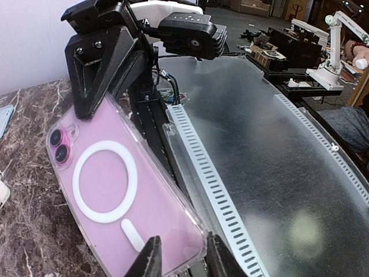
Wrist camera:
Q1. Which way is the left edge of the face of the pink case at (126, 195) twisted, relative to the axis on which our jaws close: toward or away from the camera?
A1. Away from the camera.

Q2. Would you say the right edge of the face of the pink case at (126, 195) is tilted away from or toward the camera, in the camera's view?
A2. Toward the camera.

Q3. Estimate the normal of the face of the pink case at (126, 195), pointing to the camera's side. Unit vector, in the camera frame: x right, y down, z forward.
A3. (-0.23, -0.30, -0.92)

